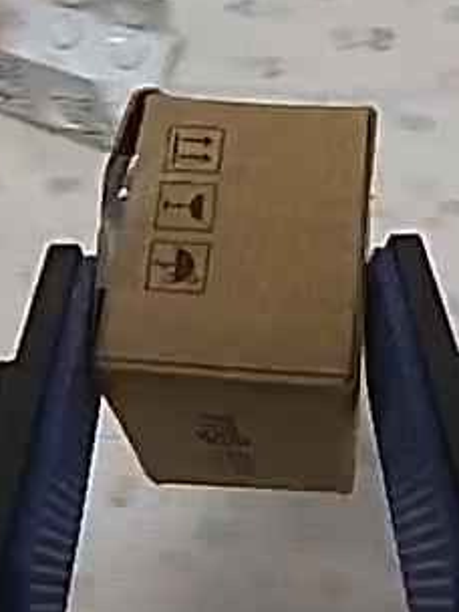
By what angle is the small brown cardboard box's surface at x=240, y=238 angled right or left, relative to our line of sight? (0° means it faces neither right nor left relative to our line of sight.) 0 degrees.
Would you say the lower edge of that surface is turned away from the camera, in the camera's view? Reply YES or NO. NO
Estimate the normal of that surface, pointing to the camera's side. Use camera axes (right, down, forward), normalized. x=0.00, y=-0.34, z=-0.94
